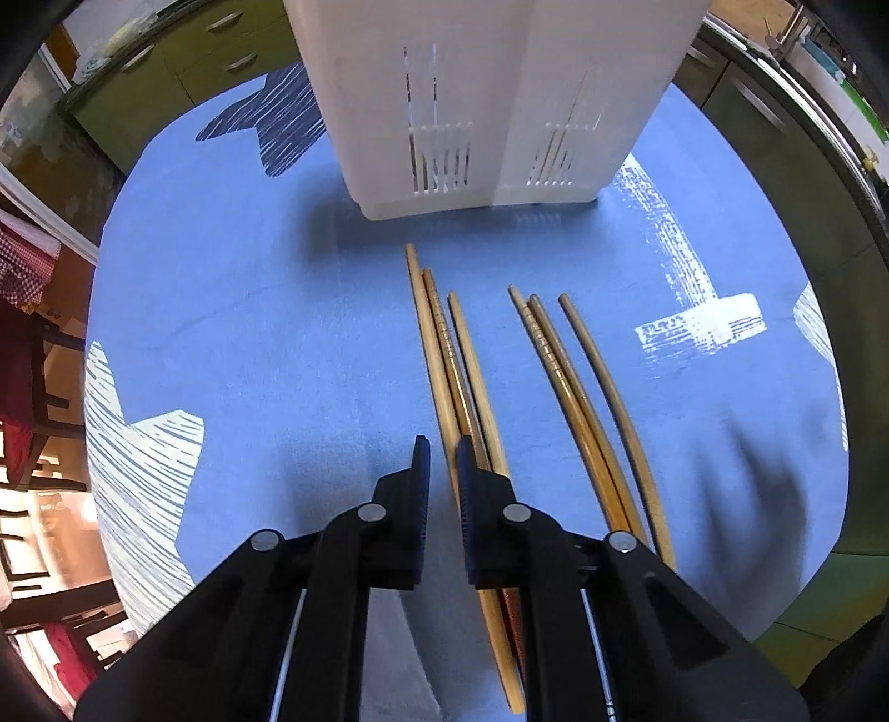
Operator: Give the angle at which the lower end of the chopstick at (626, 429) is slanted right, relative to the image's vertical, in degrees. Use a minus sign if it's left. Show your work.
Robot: Ends: lower (670, 570); upper (562, 294)
Result: 21
